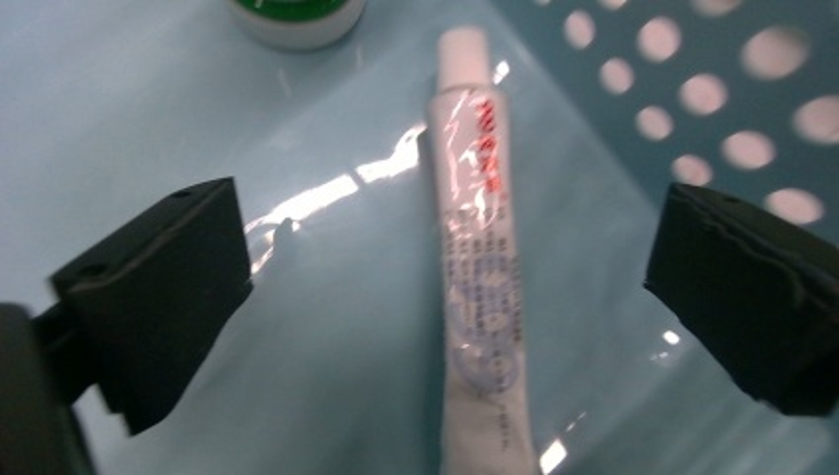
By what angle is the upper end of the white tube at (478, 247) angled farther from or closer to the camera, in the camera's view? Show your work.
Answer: Ends: upper (464, 27); lower (492, 474)
Axis, lower to upper (right, down, forward): [-0.05, -1.00, 0.07]
Result: farther from the camera by 3°
